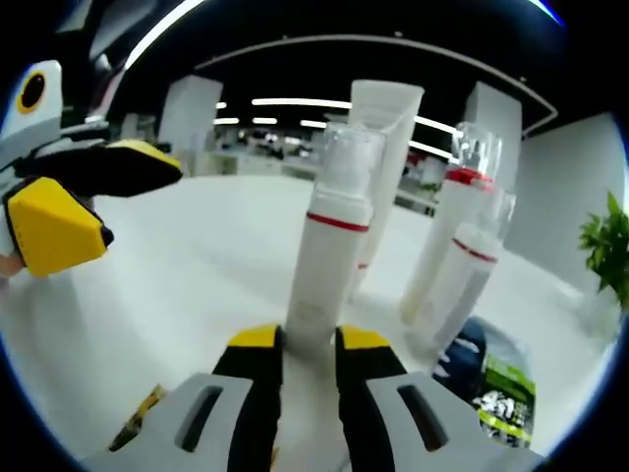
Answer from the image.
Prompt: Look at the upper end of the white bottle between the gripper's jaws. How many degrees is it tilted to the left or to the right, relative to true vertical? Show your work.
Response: Ends: upper <356, 126>; lower <304, 356>
Axis, lower to upper (right, down, forward): (0.18, -0.93, -0.31)
Up: (0.20, -0.92, -0.34)
Result: 1 degree to the left

